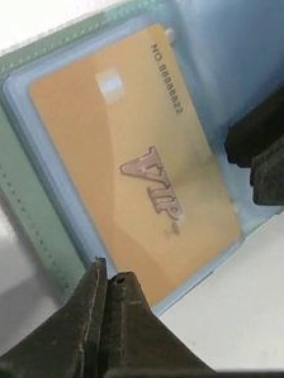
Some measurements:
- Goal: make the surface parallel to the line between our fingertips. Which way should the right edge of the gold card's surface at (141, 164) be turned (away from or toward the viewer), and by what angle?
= Turn it 33° toward the viewer.
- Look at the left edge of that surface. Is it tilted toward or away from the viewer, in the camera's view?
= Toward the viewer.
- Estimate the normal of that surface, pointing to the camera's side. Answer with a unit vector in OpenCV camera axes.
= x=0.54, y=0.02, z=-0.84
